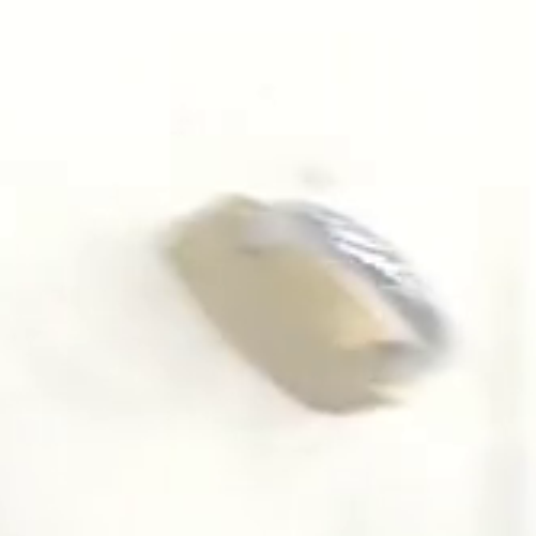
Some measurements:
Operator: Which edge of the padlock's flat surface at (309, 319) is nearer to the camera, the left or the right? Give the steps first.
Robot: Normal (right, down, forward): [-0.56, 0.68, -0.48]
Result: right
